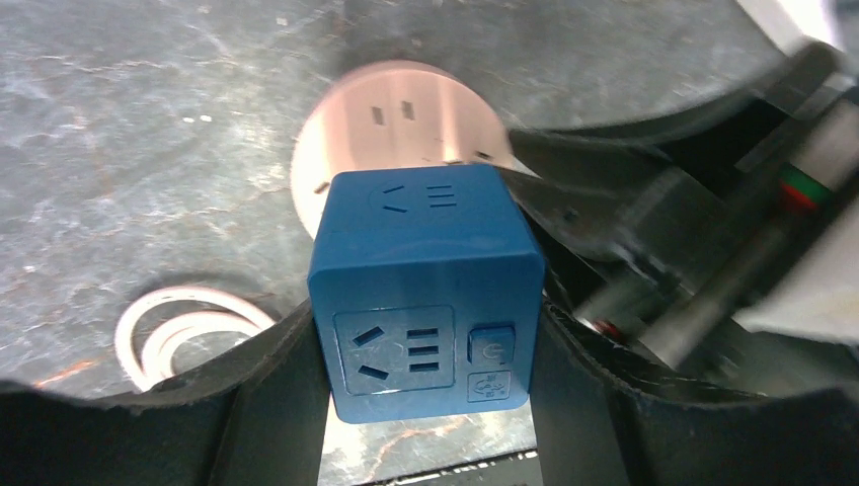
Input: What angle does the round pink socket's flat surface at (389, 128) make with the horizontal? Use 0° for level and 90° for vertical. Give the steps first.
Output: Normal (right, down, forward): x=0.10, y=0.22, z=-0.97
Up: x=0.16, y=0.48, z=-0.87
Result: 16°.
